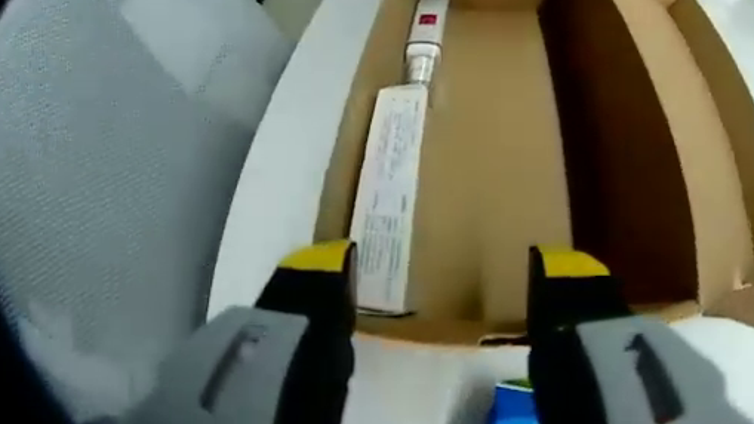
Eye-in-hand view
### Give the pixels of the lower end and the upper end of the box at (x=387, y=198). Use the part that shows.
(x=376, y=312) and (x=402, y=82)

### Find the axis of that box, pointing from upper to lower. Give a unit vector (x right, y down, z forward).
x=-0.13, y=0.96, z=-0.26

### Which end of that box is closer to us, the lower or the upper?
Lower

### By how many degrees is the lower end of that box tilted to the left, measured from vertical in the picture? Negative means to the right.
6

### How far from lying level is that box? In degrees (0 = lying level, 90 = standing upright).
0 deg

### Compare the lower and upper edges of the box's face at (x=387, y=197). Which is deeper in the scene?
Upper

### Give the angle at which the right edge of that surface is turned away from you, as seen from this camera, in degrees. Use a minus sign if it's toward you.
-12

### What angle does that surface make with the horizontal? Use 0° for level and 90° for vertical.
1 deg

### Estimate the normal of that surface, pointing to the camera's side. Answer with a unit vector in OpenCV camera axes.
x=-0.23, y=-0.29, z=-0.93

